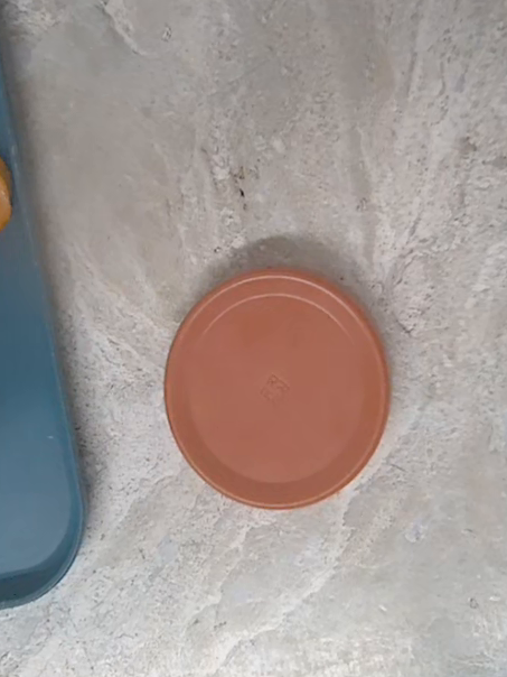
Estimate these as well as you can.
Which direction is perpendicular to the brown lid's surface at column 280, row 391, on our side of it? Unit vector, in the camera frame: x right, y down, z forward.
[-0.10, 0.04, -0.99]
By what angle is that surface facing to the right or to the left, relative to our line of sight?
3° left.
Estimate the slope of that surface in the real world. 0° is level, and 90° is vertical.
1°.
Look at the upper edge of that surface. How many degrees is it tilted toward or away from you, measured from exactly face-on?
6° toward.
